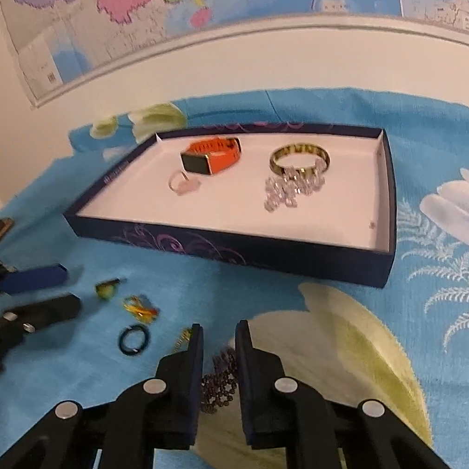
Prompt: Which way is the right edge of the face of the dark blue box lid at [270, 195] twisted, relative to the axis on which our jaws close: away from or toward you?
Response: Toward me

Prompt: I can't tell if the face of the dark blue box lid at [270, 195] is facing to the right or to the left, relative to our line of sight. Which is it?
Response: To the left

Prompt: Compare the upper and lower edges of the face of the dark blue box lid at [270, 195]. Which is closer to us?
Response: The lower edge

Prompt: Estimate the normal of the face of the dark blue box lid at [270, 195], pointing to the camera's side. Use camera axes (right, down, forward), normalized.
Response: x=-0.21, y=-0.72, z=-0.66

